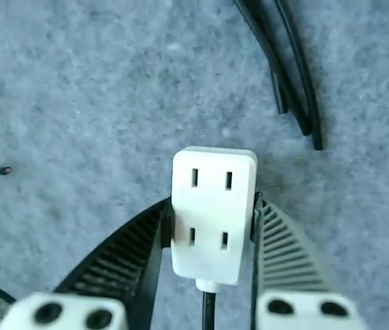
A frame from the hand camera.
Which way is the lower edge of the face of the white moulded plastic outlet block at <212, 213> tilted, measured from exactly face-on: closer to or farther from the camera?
Farther.
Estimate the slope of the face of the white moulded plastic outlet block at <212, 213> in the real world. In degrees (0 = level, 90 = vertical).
12 degrees.
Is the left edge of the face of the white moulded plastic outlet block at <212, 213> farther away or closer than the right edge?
Farther away.
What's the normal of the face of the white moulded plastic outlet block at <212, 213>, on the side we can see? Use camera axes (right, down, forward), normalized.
[-0.22, 0.17, -0.96]
